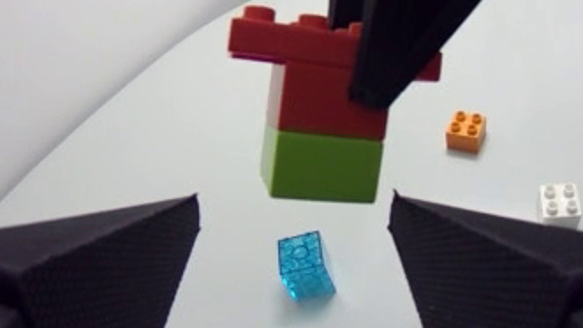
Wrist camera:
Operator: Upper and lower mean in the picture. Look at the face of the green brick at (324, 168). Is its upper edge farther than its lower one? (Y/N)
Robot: N
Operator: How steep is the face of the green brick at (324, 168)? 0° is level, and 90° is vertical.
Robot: 65 deg
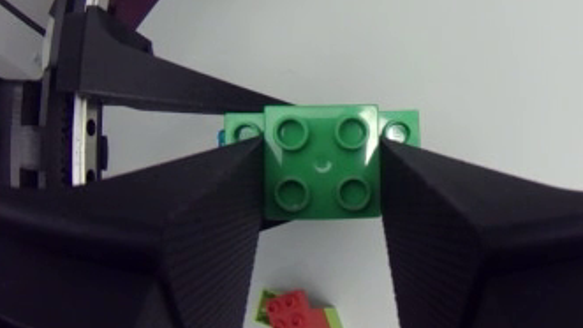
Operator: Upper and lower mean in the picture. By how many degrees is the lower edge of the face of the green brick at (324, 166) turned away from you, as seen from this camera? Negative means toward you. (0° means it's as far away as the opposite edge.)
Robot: 8
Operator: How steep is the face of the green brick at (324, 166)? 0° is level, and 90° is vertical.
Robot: 38 deg
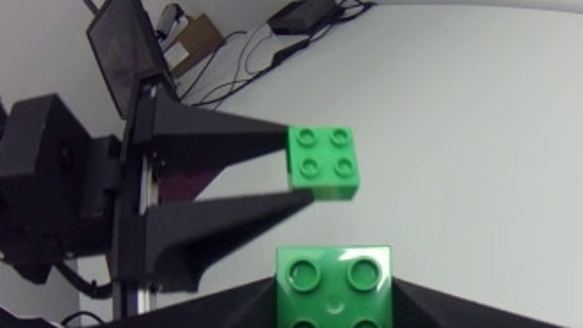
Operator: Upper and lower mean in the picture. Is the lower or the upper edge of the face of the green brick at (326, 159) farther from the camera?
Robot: upper
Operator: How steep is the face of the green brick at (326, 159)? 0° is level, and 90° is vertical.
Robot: 42 deg
